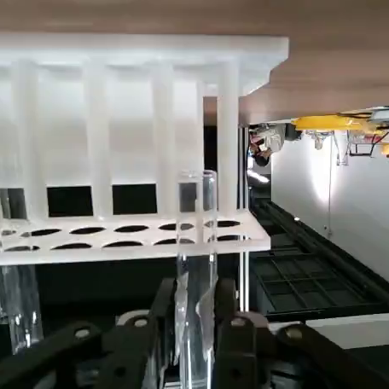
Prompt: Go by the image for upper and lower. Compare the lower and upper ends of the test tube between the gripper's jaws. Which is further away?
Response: Lower.

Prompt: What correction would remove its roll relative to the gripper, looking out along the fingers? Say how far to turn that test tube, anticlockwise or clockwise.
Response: Turn it anticlockwise by 3°.

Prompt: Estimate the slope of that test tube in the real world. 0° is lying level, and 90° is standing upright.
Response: 84°.

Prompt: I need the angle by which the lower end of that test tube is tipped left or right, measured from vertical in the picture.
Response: Left by 2°.

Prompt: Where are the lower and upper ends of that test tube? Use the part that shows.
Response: (192, 388) and (201, 170)

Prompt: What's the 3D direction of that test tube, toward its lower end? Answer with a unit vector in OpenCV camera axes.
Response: x=-0.04, y=0.99, z=0.09

